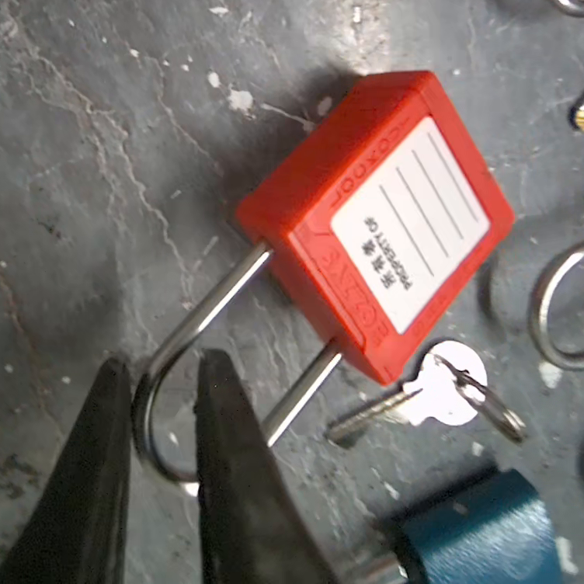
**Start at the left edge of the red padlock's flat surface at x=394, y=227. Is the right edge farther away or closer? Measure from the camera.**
farther away

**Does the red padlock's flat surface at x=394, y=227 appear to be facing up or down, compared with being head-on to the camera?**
down

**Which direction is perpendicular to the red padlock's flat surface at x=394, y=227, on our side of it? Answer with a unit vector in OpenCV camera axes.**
[0.51, 0.28, -0.81]

